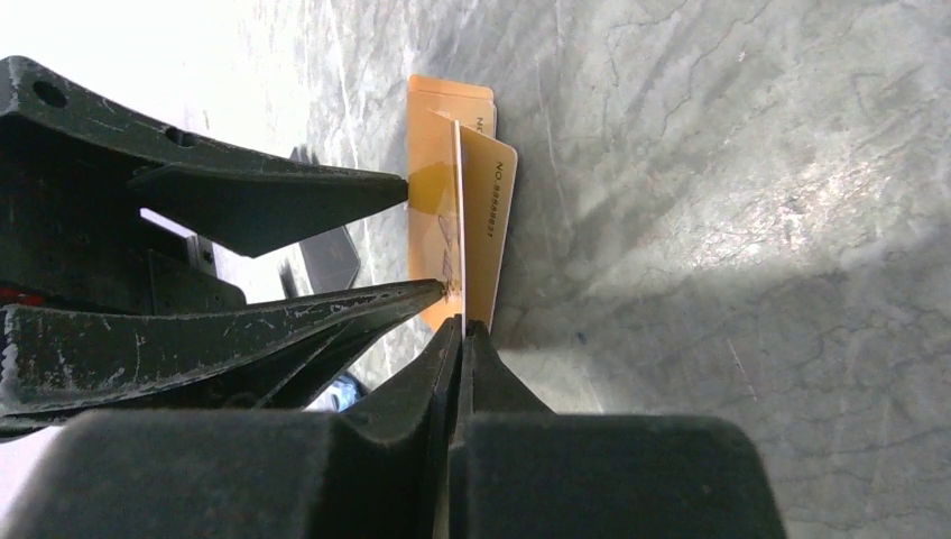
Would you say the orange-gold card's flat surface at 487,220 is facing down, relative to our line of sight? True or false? True.
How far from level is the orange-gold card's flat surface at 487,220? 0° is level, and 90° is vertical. 50°.
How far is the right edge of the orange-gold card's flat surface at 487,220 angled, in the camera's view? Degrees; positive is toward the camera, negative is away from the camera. 4
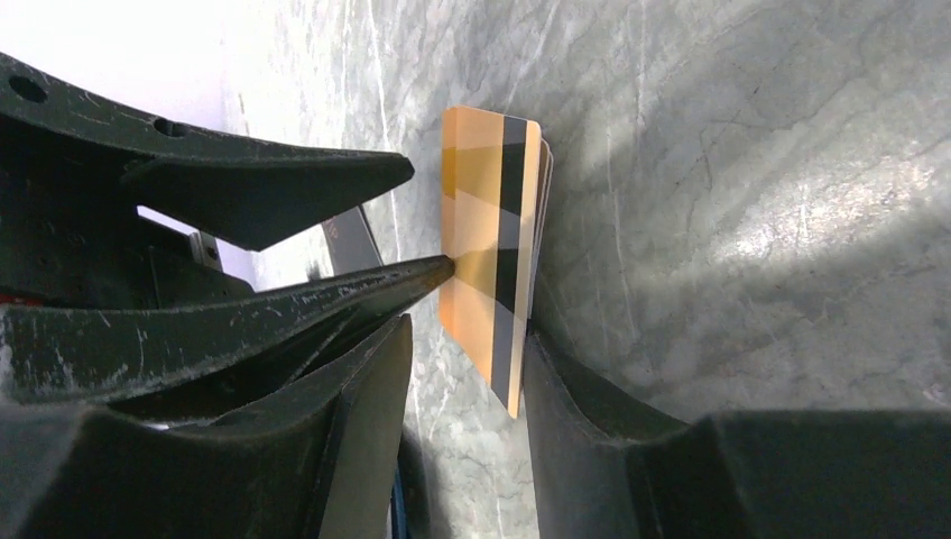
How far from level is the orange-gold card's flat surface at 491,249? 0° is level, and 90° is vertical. 0°.
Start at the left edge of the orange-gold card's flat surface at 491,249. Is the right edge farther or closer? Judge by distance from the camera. Closer.
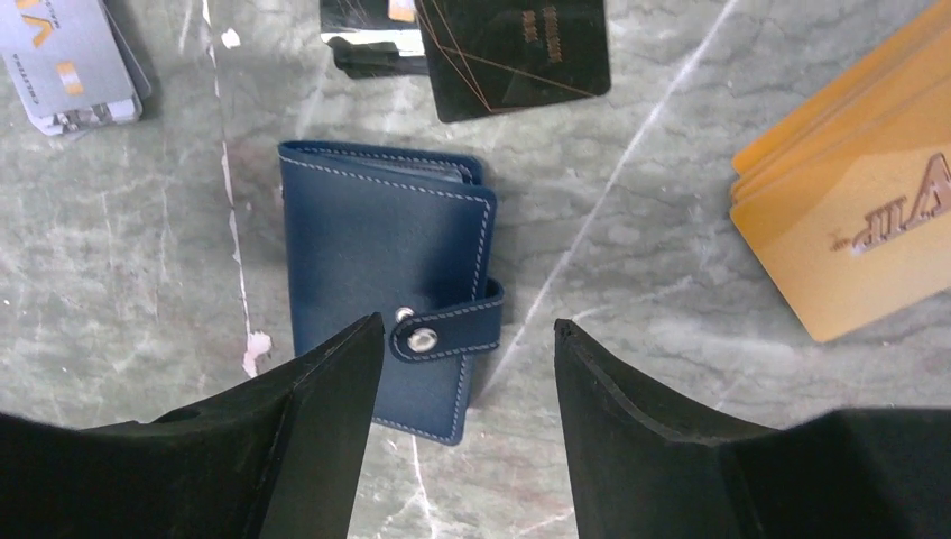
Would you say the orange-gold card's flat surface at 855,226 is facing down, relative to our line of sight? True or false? True.
